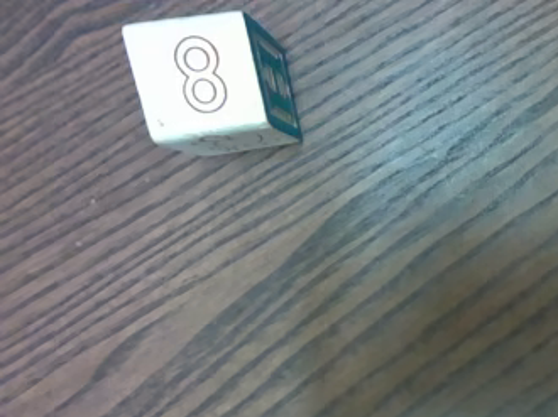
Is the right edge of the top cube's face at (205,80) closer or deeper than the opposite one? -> closer
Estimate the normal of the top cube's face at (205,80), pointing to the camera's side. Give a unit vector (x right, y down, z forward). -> x=-0.32, y=-0.01, z=-0.95
